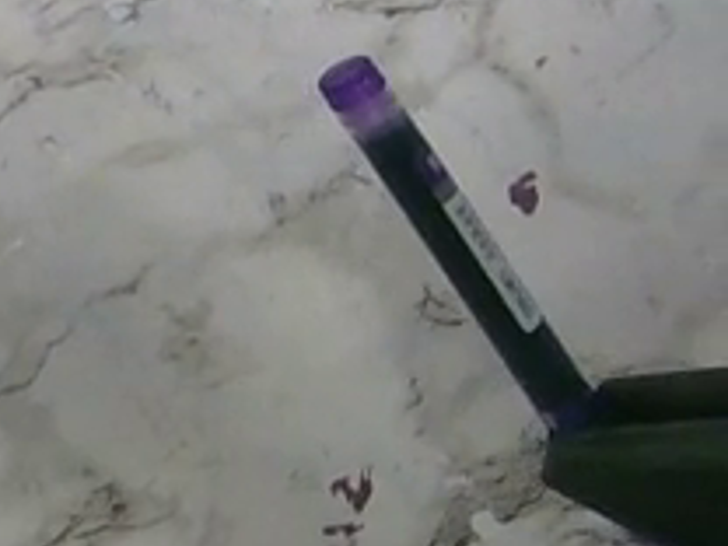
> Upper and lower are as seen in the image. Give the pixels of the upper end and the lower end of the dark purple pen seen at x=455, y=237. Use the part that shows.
x=340, y=62 and x=579, y=425
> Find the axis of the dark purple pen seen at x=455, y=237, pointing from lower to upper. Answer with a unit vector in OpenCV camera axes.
(-0.45, -0.75, -0.48)
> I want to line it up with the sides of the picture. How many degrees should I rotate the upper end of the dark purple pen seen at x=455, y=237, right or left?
Turn it right by 33 degrees.
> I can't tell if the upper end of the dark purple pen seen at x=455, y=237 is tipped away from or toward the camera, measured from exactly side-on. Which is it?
Toward the camera.
